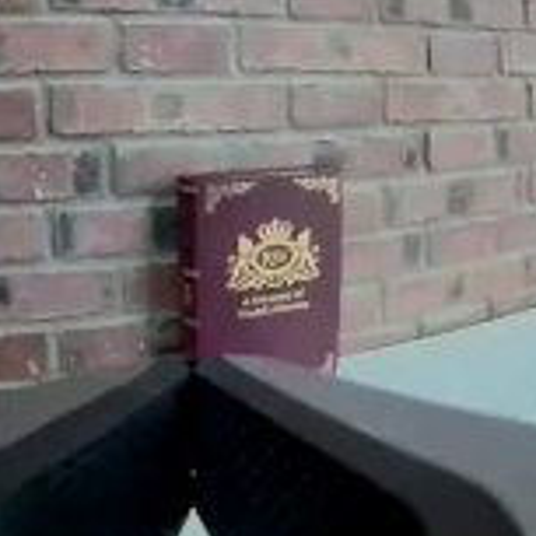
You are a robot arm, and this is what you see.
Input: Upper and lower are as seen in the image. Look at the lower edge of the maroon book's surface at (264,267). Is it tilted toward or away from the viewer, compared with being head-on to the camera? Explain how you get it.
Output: Normal (right, down, forward): [0.44, 0.26, -0.86]
Result: Away from the viewer.
